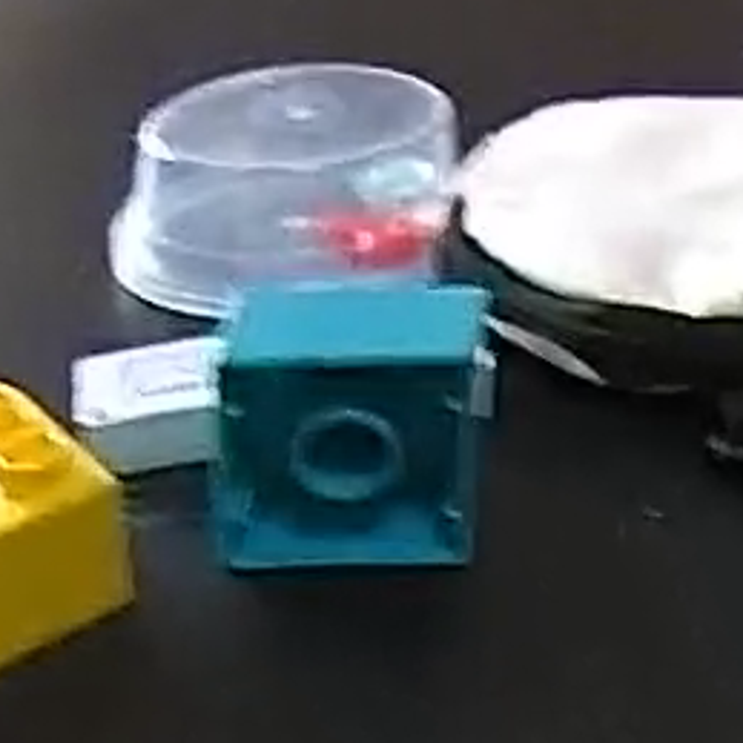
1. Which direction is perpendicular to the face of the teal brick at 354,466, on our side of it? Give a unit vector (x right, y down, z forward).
[-0.08, 0.45, -0.89]
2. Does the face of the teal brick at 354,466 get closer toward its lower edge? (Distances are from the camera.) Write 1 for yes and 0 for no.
0
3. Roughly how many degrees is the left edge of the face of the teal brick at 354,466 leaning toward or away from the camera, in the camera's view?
5° away
